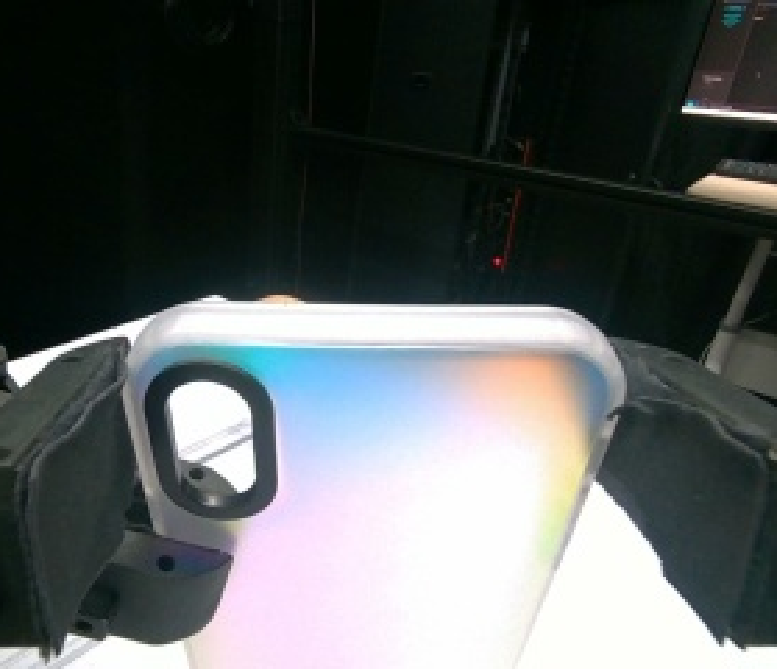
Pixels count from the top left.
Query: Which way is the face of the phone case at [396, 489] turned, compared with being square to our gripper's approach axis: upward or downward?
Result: Downward.
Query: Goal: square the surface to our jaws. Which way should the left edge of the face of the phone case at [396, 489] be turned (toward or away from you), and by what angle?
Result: Turn it 3° toward me.
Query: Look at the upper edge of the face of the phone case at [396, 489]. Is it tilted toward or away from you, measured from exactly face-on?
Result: Toward me.
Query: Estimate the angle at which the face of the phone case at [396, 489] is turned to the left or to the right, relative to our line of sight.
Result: 5° to the right.
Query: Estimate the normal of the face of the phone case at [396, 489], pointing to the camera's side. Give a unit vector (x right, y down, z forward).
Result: x=0.06, y=0.46, z=-0.88
